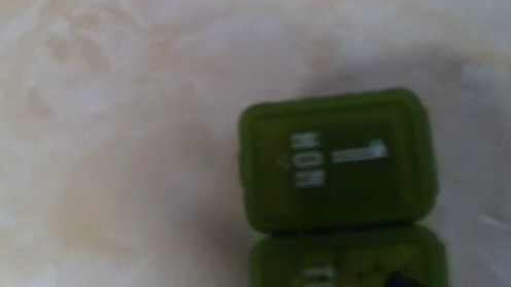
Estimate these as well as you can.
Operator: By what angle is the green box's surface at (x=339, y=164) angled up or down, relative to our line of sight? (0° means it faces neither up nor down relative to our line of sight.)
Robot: up by 2 deg
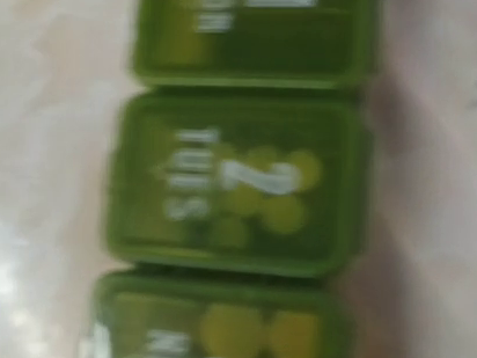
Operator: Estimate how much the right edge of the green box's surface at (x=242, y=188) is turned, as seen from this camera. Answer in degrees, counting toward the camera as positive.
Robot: 13
